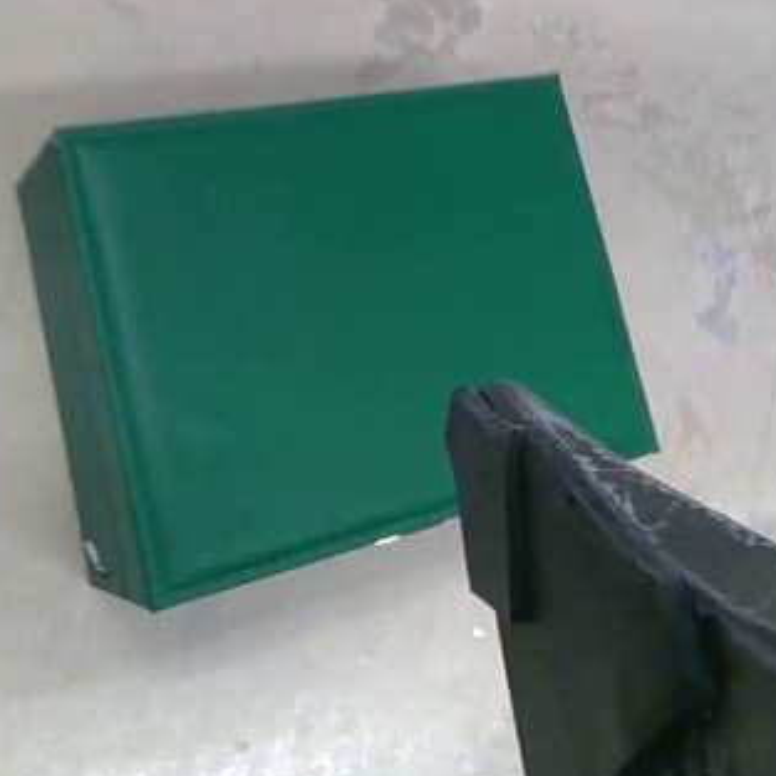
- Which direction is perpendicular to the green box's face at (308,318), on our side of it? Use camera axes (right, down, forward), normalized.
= (0.46, -0.09, -0.88)
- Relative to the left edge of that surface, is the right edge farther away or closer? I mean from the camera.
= Farther away
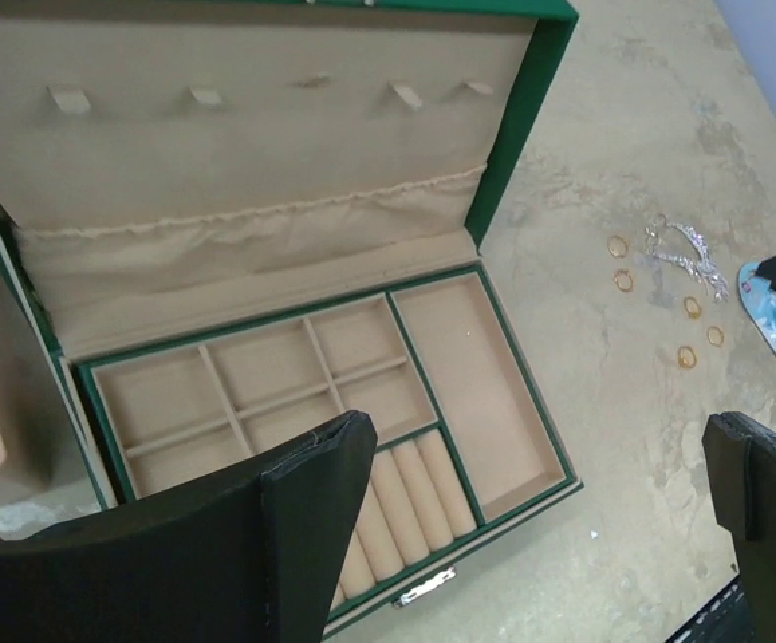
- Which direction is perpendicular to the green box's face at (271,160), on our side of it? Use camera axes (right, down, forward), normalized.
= (0.43, 0.78, -0.45)
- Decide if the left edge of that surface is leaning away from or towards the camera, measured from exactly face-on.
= Towards the camera
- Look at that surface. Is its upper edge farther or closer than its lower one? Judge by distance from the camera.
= Closer
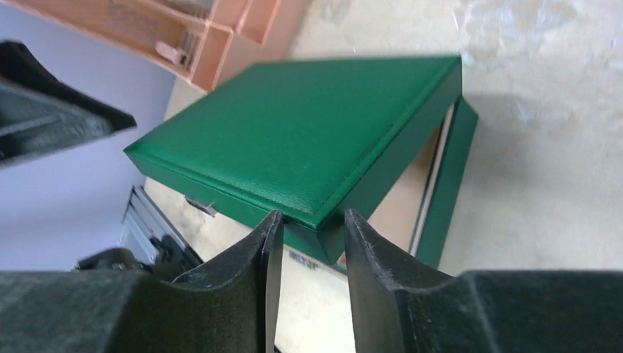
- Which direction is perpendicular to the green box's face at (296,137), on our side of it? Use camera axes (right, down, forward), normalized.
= (-0.32, -0.73, -0.61)
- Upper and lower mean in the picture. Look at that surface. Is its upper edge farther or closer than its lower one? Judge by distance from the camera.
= Farther
